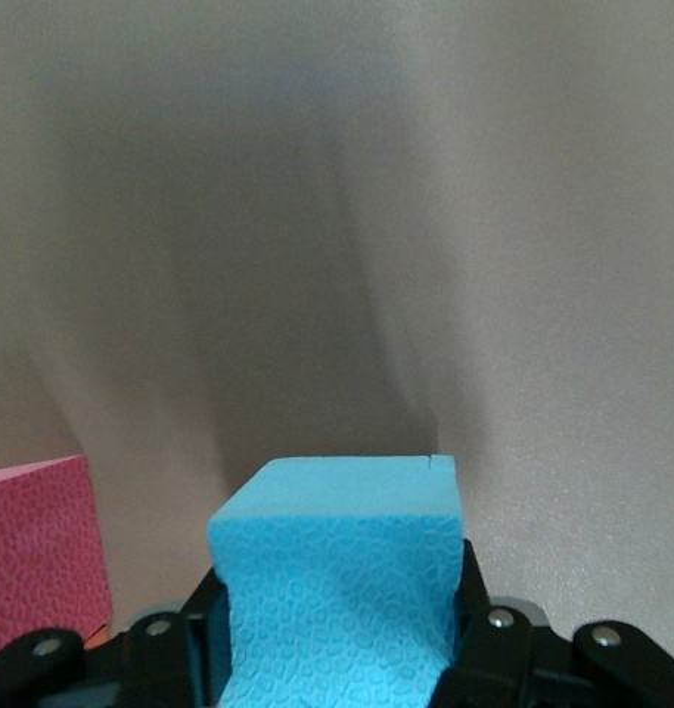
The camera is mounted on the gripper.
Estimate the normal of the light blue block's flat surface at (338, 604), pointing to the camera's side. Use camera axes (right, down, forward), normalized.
x=-0.13, y=0.04, z=-0.99
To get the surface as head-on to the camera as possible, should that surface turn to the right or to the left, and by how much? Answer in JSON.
{"turn": "right", "degrees": 8}
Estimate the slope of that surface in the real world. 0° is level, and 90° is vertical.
2°
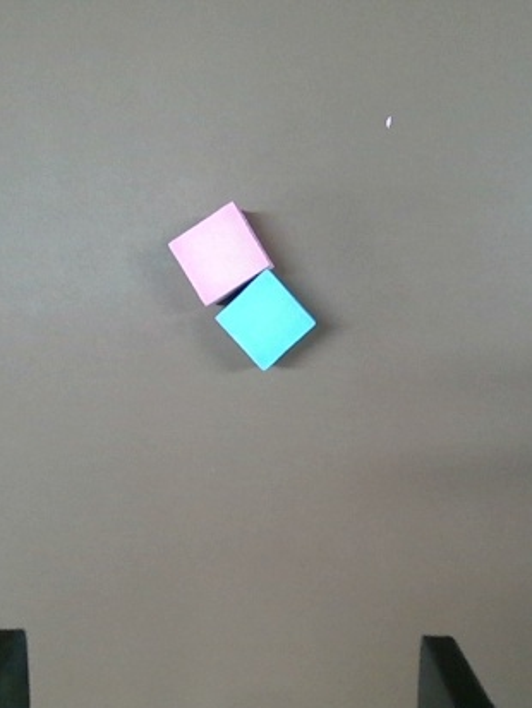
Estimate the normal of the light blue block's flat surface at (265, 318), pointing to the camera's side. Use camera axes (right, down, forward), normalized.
x=-0.06, y=0.09, z=-0.99
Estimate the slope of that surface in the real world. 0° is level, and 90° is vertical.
0°
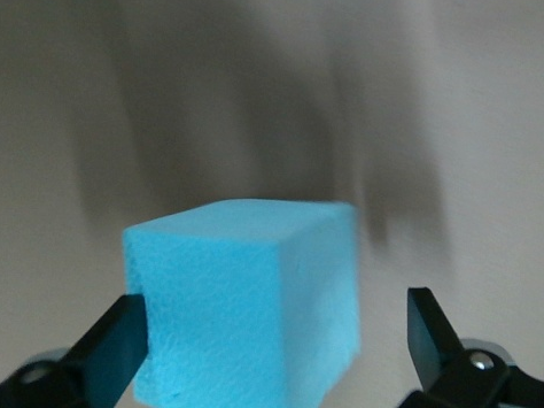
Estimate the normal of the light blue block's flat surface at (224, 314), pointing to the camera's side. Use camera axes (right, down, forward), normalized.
x=-0.43, y=0.19, z=-0.88
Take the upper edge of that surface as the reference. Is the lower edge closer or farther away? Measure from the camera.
Farther away
